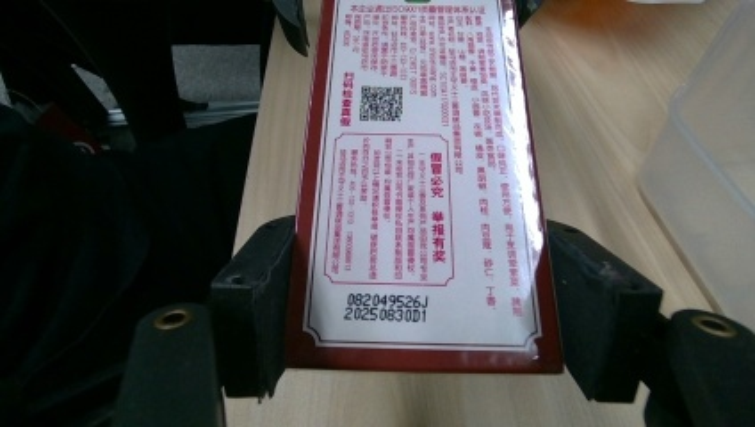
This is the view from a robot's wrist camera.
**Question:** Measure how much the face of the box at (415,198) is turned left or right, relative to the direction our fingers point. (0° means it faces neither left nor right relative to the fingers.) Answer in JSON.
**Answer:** {"direction": "left", "degrees": 1}

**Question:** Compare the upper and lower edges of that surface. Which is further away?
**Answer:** the upper edge

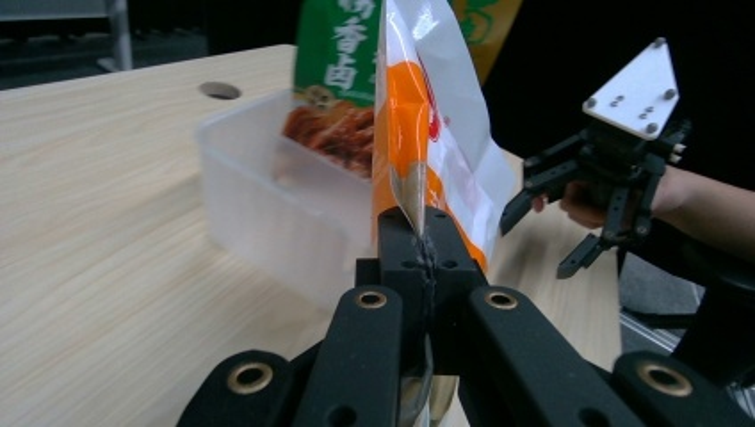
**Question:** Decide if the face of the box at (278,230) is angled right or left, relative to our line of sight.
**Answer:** left

